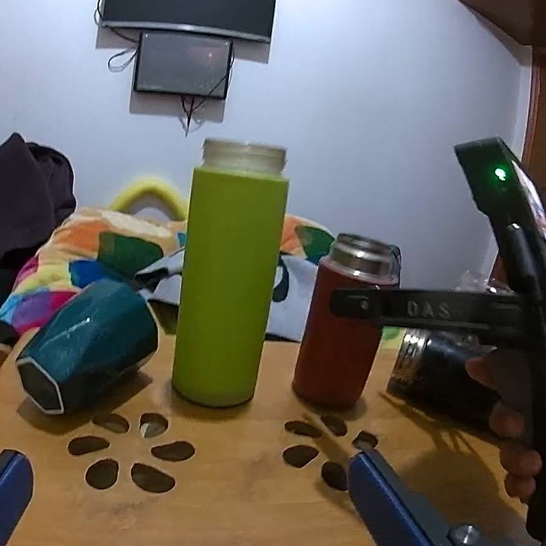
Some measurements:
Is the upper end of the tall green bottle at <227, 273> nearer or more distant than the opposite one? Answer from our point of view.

Nearer

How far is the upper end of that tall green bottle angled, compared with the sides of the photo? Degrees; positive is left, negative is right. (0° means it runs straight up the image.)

-5

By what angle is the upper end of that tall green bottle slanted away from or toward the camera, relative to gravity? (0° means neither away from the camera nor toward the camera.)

1° away

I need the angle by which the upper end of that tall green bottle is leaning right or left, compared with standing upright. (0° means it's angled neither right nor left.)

2° left

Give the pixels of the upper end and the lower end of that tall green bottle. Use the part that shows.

<238, 141> and <213, 406>

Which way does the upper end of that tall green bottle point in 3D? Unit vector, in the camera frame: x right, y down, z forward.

(0.14, -0.96, -0.26)

